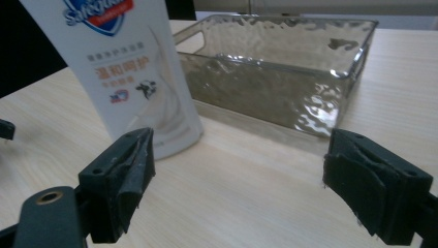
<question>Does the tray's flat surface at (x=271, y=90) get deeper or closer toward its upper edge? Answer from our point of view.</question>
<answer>Closer</answer>
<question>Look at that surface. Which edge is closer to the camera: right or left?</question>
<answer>The right edge</answer>
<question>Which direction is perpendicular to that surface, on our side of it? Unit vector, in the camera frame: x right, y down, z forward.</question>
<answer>x=-0.55, y=0.63, z=-0.55</answer>
